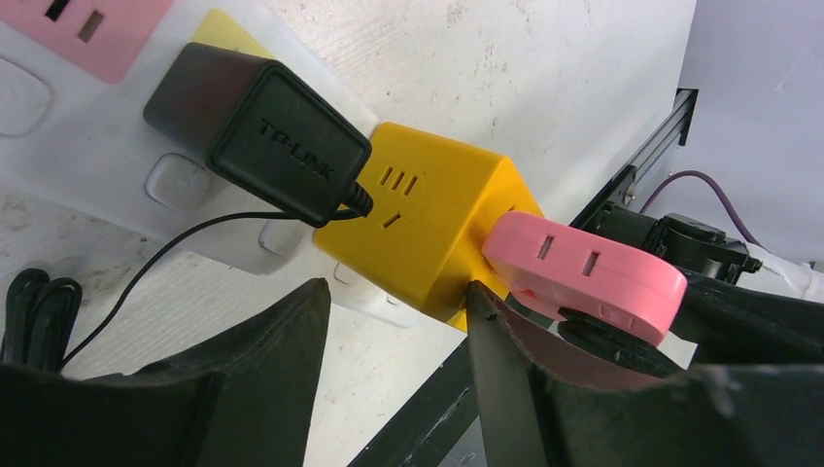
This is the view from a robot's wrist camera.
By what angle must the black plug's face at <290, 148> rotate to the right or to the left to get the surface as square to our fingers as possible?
turn it 41° left
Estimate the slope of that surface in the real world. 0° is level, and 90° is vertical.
7°
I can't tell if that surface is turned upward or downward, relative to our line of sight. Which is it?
down
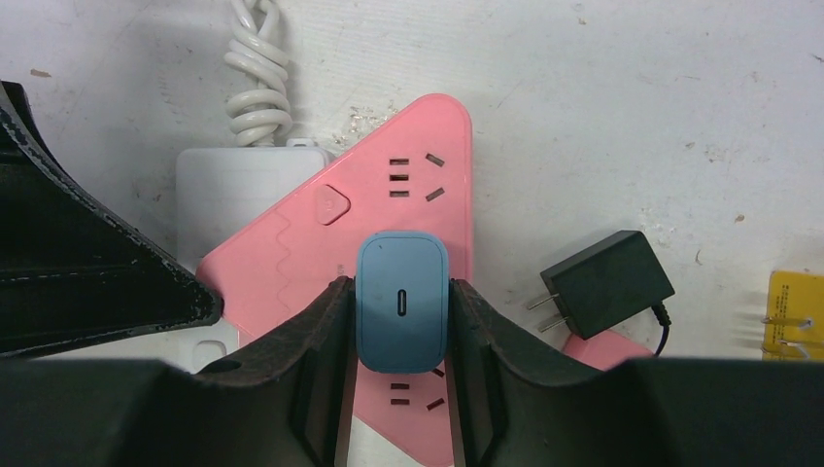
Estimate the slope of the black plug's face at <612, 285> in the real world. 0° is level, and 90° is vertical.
2°
